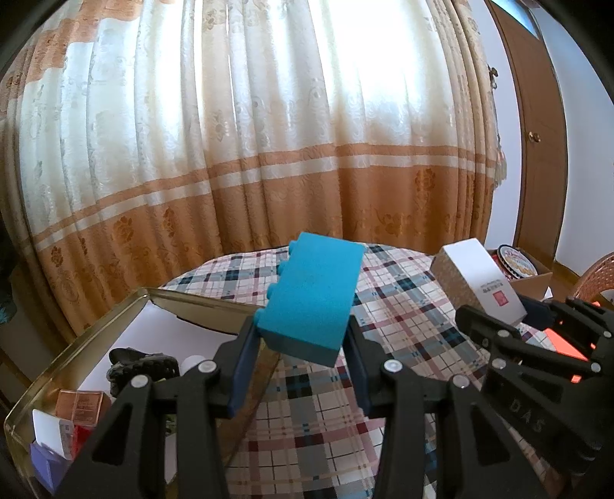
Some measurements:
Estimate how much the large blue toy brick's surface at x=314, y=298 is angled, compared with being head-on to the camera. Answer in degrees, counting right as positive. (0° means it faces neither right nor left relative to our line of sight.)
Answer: 0
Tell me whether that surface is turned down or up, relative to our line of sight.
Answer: up
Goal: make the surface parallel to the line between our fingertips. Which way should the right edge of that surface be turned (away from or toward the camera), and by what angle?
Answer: turn it away from the camera by 4 degrees
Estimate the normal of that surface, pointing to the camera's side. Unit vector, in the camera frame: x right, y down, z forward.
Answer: [-0.03, -0.66, -0.75]
